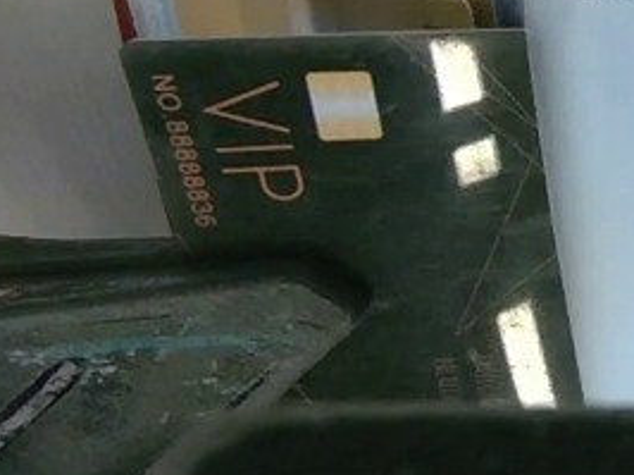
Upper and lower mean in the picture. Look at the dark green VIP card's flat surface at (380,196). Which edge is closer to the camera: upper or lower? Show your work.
Normal (right, down, forward): x=-0.28, y=0.52, z=-0.80
Result: Upper.

